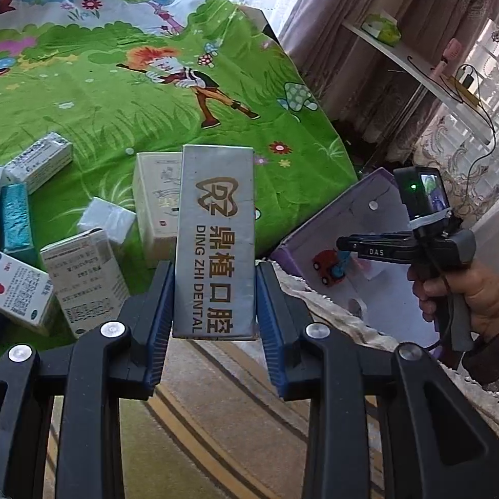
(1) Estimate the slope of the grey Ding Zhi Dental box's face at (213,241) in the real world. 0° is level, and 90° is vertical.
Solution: 26 degrees
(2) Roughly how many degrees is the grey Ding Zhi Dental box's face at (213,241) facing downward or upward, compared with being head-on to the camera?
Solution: upward by 11 degrees
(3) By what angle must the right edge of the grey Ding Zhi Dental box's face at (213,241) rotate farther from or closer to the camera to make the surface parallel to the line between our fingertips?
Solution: turn it closer to the camera by 1 degree
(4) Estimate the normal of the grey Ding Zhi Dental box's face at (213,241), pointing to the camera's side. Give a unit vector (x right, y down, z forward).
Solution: (0.14, -0.17, -0.98)
